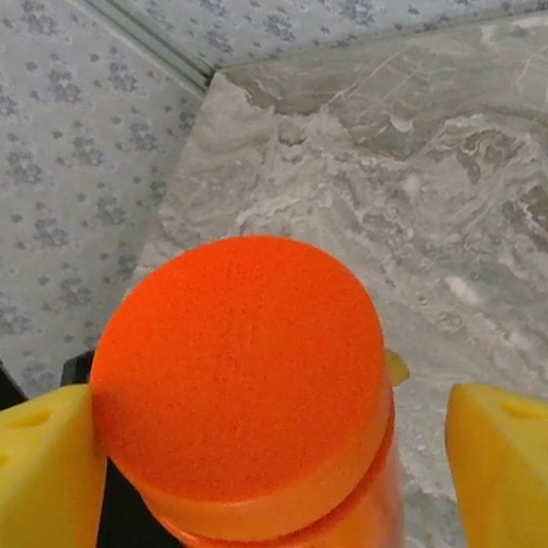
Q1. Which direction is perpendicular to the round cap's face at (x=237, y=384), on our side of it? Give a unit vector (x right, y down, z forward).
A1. (-0.15, -0.59, -0.79)

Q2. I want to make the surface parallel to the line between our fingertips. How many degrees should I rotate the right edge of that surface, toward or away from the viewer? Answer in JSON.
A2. {"turn": "away", "degrees": 8}

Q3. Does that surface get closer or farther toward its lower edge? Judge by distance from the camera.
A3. closer

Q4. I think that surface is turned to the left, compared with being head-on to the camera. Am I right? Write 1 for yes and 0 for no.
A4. 1

